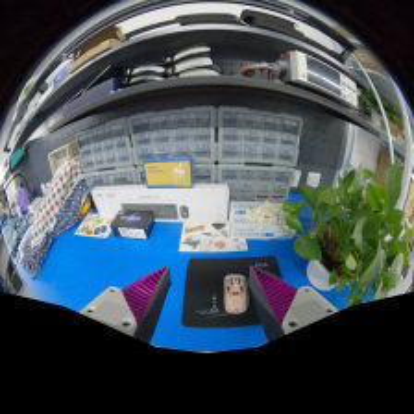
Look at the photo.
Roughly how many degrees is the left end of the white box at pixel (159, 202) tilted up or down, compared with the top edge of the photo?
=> 4 degrees up
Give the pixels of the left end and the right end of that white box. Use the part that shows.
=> (92, 197) and (228, 207)
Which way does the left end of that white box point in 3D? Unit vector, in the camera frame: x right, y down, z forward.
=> [-1.00, -0.07, 0.02]
